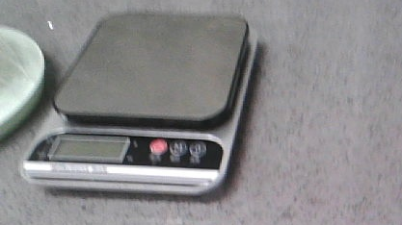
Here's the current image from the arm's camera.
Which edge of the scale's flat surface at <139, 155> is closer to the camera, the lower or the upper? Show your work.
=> Normal (right, down, forward): (-0.19, -0.66, -0.73)
Result: lower
